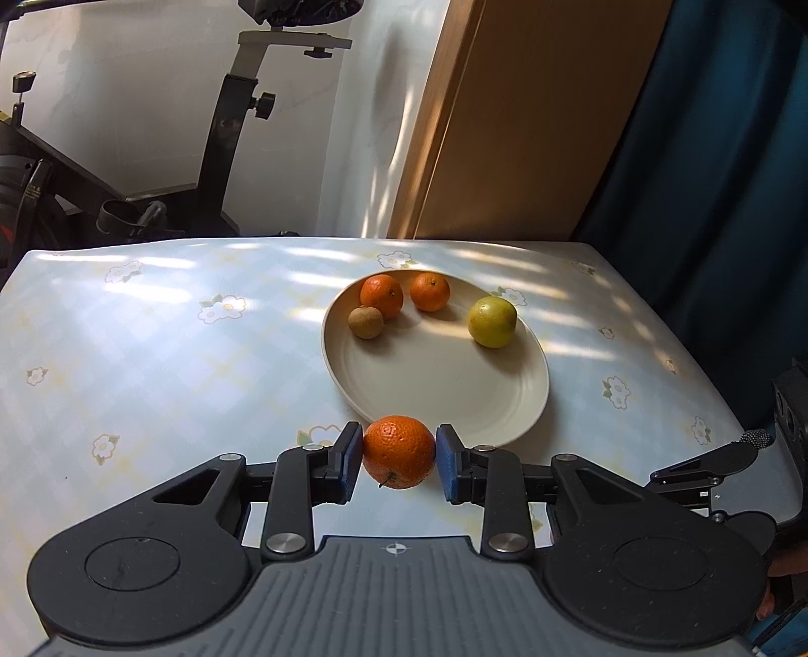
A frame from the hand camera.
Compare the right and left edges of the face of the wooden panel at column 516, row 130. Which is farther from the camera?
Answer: right
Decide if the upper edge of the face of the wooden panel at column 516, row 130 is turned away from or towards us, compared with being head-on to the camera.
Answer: towards
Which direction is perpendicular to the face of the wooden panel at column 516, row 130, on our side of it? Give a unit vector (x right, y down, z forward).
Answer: (0.32, 0.72, -0.61)
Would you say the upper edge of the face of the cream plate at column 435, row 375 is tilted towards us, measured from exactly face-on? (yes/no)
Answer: no
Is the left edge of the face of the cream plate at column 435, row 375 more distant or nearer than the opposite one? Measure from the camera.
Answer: nearer
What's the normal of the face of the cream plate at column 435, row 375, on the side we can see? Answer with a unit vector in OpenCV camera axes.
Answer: (0.22, -0.68, -0.69)
